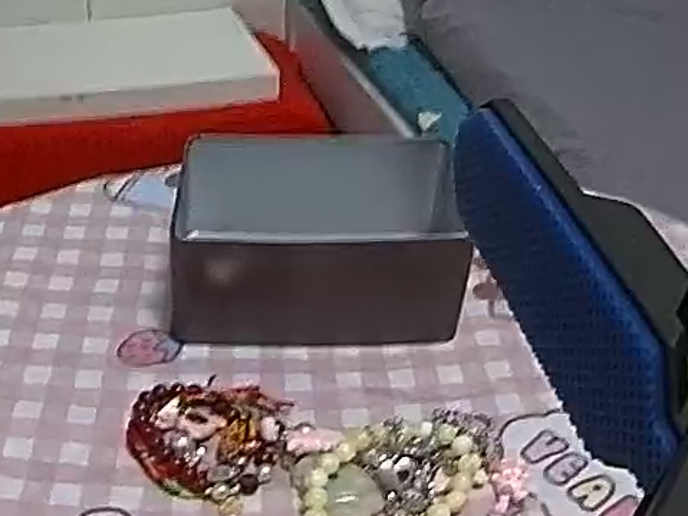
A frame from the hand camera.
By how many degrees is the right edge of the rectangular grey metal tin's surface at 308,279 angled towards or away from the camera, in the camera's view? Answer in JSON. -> {"direction": "away", "degrees": 3}
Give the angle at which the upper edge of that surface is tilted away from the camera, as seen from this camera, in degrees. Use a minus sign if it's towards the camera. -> -39
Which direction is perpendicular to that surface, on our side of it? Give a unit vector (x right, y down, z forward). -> x=0.08, y=0.61, z=-0.79
